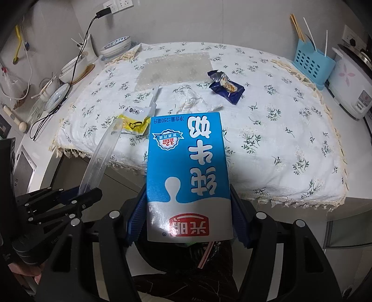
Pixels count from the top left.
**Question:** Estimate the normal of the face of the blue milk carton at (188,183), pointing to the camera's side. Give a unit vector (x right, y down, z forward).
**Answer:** [-0.09, -0.37, -0.93]

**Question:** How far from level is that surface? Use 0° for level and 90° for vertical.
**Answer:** 6 degrees

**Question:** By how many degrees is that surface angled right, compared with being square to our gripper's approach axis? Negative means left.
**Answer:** -5

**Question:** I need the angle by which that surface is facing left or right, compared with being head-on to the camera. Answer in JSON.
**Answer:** {"direction": "left", "degrees": 4}

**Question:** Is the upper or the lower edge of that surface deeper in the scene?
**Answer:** upper

